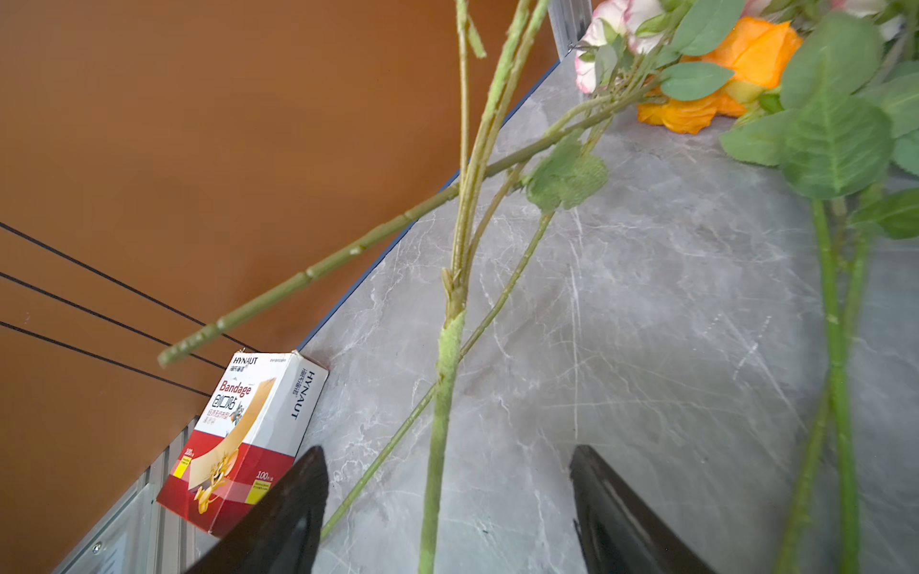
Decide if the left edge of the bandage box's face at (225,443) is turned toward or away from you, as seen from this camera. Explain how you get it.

Normal (right, down, forward): [-0.45, -0.54, -0.71]
Result: Away.

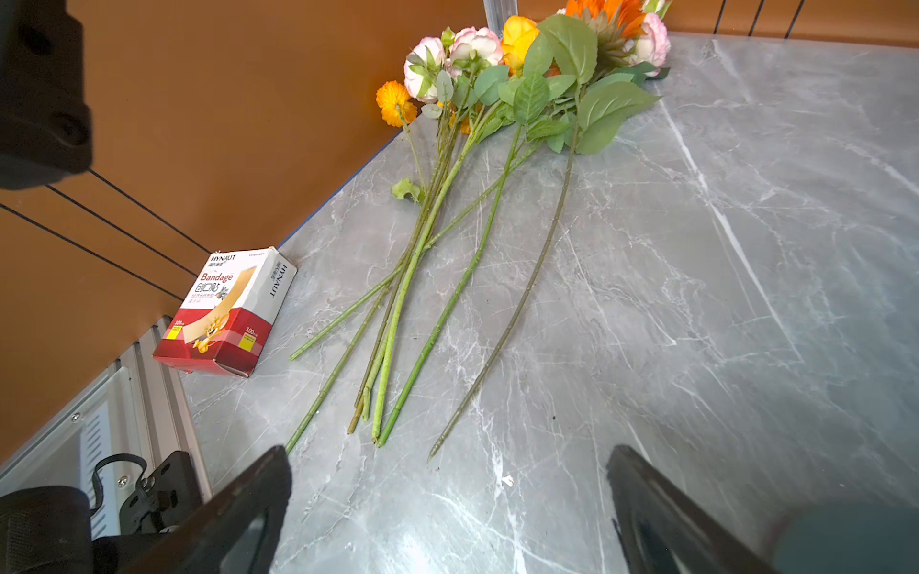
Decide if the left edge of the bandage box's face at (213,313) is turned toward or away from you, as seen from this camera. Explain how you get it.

Normal (right, down, forward): [-0.28, -0.51, -0.81]
Result: Away.

